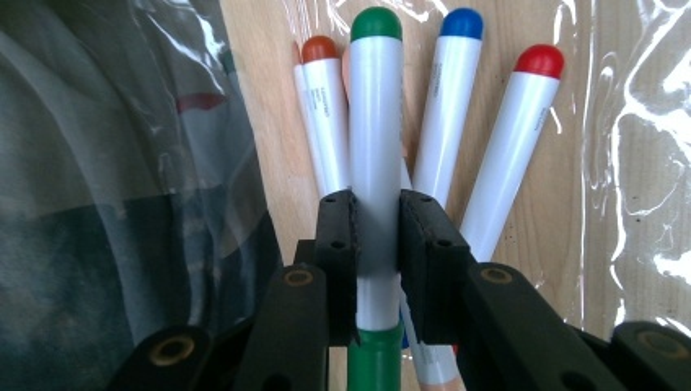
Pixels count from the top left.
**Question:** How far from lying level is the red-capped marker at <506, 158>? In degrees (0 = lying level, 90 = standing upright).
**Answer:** 1°

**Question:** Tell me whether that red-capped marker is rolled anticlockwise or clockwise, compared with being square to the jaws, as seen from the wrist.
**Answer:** clockwise

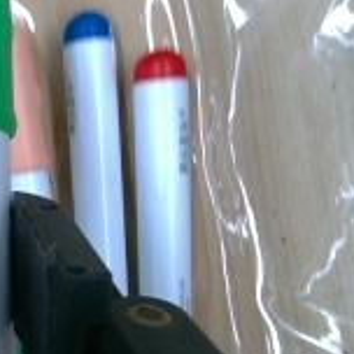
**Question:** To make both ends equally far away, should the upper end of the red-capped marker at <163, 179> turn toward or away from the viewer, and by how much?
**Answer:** turn it 1° toward the viewer

